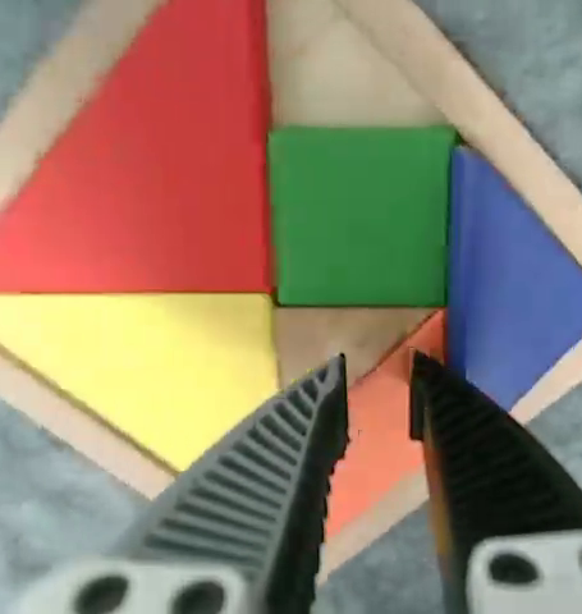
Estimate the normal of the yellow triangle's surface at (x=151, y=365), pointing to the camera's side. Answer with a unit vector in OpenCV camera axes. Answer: x=-0.17, y=0.43, z=-0.89
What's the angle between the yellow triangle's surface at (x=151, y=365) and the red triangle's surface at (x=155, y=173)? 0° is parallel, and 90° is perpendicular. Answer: 1 degree.
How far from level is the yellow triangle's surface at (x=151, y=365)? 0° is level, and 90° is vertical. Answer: 1 degree.
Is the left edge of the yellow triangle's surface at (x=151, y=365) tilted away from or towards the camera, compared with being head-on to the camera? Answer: Away from the camera.
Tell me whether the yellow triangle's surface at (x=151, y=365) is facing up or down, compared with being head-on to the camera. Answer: Down.
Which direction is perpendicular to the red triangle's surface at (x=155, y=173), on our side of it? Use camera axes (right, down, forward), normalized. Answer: x=-0.17, y=0.42, z=-0.89
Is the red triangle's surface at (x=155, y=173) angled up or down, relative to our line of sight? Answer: Down.
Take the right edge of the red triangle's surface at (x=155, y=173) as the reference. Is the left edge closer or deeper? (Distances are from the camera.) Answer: Deeper.
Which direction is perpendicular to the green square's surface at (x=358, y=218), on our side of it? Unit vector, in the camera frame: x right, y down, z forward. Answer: x=-0.17, y=0.40, z=-0.90
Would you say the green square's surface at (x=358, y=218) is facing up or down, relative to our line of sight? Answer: Down.
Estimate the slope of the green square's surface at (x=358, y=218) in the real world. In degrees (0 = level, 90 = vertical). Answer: 3 degrees.
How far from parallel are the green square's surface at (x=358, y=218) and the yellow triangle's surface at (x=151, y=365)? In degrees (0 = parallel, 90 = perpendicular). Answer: 2 degrees.
